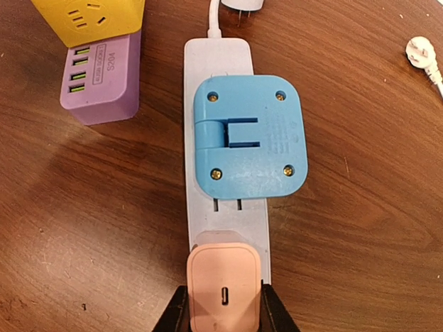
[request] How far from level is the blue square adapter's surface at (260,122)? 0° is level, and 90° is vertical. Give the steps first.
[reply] Normal (right, down, forward): (0.01, -0.15, -0.99)
Up: (0.06, -0.17, -0.98)
Result: 3 degrees
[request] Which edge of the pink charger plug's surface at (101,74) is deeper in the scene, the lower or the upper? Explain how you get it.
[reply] Normal (right, down, forward): (0.07, -0.15, -0.99)
Result: Upper
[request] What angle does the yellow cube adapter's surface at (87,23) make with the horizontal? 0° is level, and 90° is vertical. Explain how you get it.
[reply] Normal (right, down, forward): (0.12, 0.97, -0.19)
Up: (0.06, -0.17, -0.98)
Result: 88 degrees
